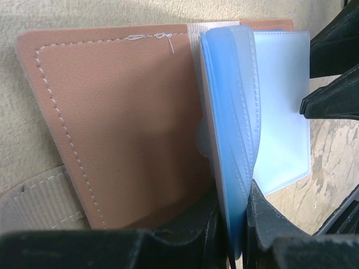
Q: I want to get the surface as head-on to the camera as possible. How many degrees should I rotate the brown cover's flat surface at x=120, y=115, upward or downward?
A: Turn it up by 5 degrees.
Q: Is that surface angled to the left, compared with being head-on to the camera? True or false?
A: False.
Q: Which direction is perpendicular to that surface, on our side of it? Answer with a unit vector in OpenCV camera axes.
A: (0.54, 0.14, -0.83)
